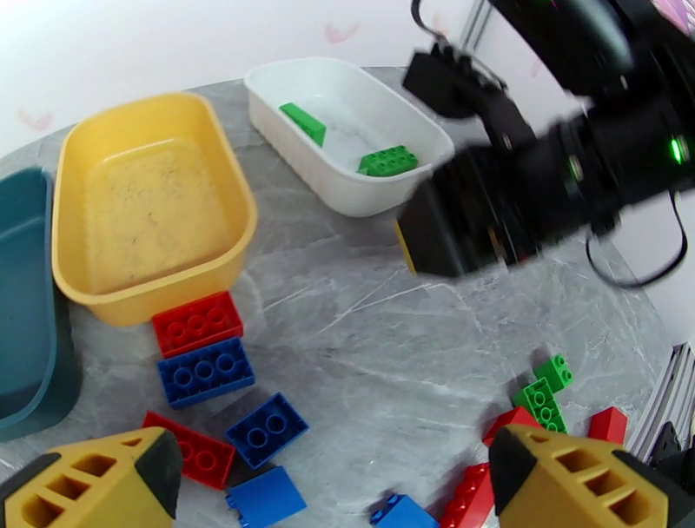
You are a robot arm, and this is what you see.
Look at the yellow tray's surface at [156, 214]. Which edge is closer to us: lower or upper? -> lower
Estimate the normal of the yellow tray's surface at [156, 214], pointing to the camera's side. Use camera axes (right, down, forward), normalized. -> x=0.21, y=-0.56, z=-0.80
